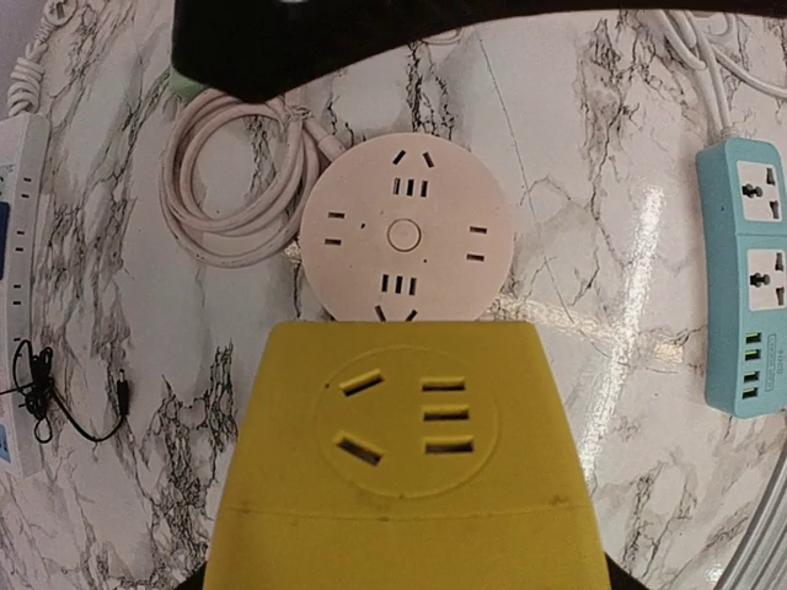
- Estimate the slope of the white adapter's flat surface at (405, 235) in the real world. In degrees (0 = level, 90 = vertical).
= 0 deg
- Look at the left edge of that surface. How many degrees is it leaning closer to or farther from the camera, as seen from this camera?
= Farther by 4 deg
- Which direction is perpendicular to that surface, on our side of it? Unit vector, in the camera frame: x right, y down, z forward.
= [-0.10, 0.02, -0.99]
